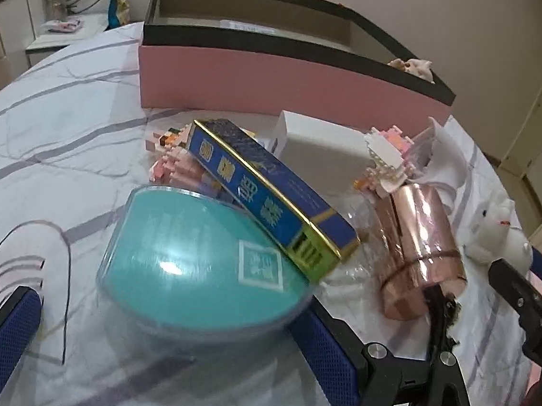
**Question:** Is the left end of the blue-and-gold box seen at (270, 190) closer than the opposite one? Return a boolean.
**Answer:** False

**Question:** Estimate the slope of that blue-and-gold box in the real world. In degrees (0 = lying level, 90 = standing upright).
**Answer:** 4 degrees

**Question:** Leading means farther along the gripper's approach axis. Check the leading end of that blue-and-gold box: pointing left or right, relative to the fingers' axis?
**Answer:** Left

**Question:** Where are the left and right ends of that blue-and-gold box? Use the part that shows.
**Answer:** (193, 122) and (342, 263)

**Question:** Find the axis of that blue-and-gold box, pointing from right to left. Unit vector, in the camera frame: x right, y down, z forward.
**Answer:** x=-0.67, y=-0.64, z=0.37

